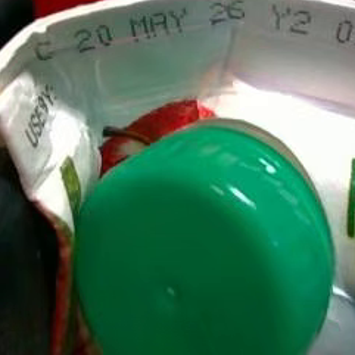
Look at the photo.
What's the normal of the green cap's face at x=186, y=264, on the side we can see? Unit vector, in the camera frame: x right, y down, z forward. x=-0.34, y=0.29, z=-0.89
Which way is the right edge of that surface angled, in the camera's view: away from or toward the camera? toward
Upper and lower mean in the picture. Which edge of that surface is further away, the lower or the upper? lower
